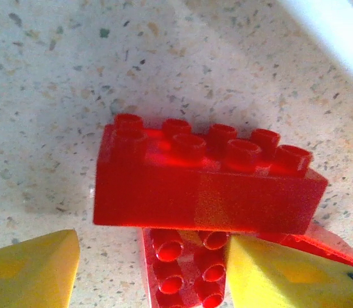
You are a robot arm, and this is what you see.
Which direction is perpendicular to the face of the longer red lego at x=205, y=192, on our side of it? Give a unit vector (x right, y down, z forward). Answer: (0.20, 0.32, -0.93)
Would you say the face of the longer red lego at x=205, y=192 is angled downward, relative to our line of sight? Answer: yes
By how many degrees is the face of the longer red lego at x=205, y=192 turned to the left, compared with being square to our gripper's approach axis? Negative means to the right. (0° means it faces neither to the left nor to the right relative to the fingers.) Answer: -6
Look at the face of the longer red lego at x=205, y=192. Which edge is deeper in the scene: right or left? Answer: the right edge
